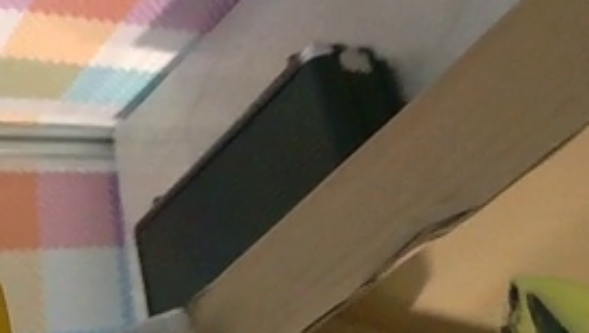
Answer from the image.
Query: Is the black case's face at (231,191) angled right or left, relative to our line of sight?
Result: Left
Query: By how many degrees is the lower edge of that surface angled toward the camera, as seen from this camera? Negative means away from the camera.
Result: -1
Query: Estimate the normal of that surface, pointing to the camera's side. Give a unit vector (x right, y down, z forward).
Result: [-0.82, 0.00, -0.57]
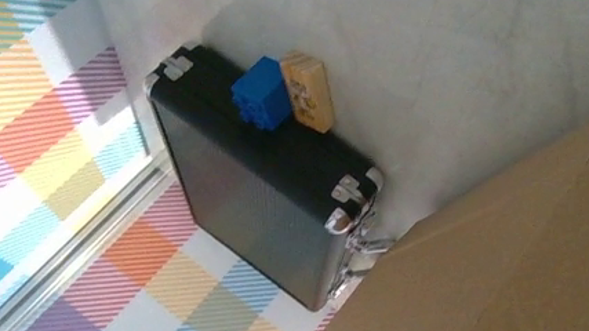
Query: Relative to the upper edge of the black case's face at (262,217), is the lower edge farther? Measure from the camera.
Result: Yes
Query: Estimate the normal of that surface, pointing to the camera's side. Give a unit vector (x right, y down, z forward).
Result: [-0.62, 0.68, -0.39]
